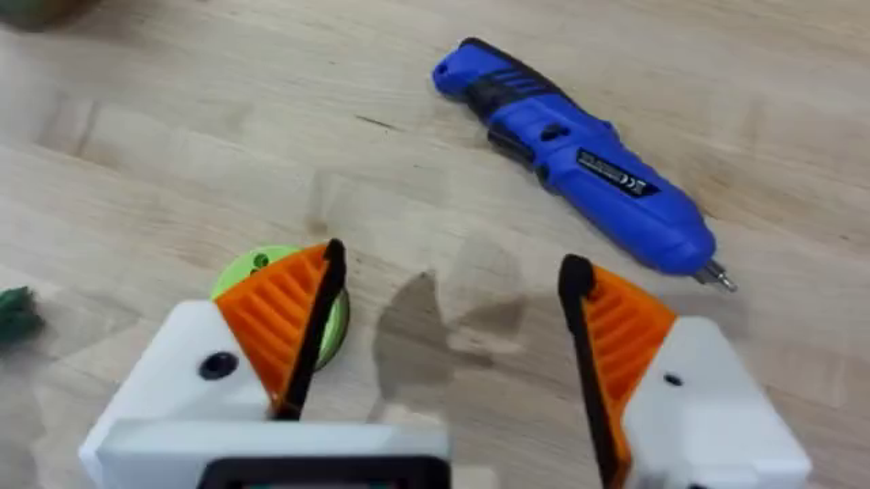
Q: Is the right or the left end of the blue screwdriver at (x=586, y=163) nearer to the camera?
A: Right.
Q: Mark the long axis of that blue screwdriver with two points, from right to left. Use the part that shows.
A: (x=735, y=290) and (x=450, y=47)
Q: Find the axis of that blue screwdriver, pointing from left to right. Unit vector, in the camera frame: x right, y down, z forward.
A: (0.69, 0.69, -0.23)
